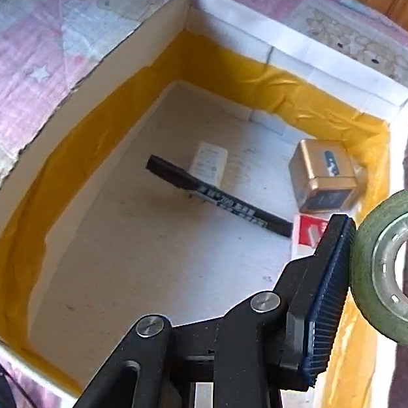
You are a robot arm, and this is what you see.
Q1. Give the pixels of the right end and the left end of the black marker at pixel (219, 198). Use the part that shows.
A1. (292, 231) and (148, 160)

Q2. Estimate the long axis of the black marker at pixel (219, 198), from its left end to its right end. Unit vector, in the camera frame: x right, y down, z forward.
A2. [0.91, 0.41, 0.07]

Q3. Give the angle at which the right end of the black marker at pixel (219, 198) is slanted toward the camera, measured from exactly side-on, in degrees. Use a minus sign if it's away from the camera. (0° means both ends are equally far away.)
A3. -6

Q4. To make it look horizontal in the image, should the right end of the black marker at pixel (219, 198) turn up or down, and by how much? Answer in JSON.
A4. {"turn": "up", "degrees": 26}

